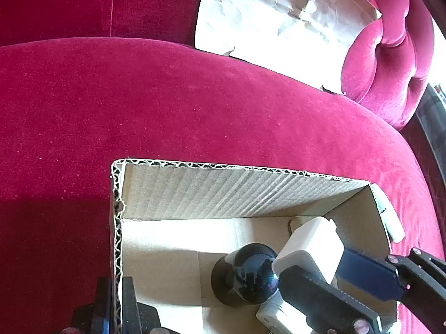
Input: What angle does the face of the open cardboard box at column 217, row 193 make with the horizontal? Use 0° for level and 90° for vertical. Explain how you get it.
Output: Normal (right, down, forward): x=0.25, y=0.81, z=-0.53
Up: x=0.37, y=-0.59, z=-0.72
Result: 89 deg
